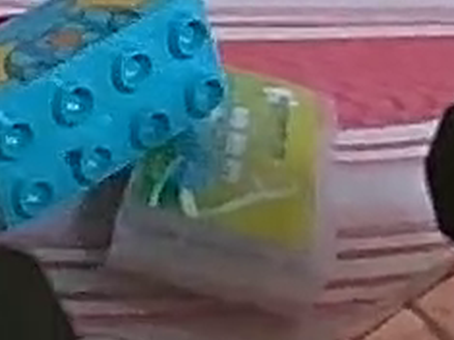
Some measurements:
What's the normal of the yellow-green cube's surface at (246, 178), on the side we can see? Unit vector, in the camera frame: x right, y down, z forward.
(0.29, -0.78, -0.56)
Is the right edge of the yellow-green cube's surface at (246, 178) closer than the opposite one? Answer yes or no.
no
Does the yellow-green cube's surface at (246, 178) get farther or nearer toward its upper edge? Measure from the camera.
farther
